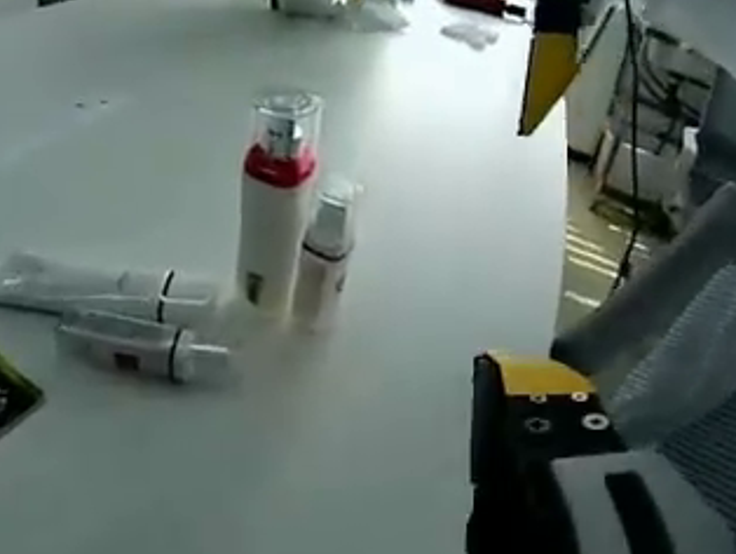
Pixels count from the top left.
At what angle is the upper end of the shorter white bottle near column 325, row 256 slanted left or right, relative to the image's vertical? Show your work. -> Ends: upper column 339, row 184; lower column 309, row 328
Result: 12° right
